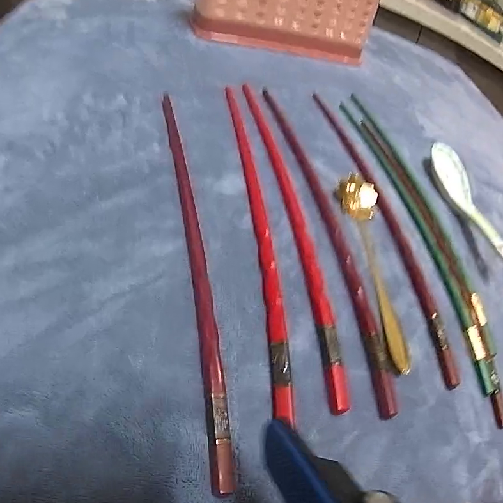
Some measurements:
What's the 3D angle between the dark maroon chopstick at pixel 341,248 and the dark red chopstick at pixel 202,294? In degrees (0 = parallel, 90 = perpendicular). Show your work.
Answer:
Ends: upper 263,88; lower 389,418
Axis, lower to upper (right, down, forward): (-0.20, -0.80, 0.56)
Other ends: upper 164,95; lower 223,496
Other axis, lower to upper: (-0.20, -0.81, 0.56)
Result: 0°
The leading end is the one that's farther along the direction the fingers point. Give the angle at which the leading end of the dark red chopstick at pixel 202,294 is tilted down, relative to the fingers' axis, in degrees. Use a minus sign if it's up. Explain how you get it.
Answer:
Ends: upper 164,95; lower 223,496
Axis, lower to upper (right, down, forward): (-0.20, -0.81, 0.56)
Fingers: (-0.35, -0.12, 0.93)
Result: -47
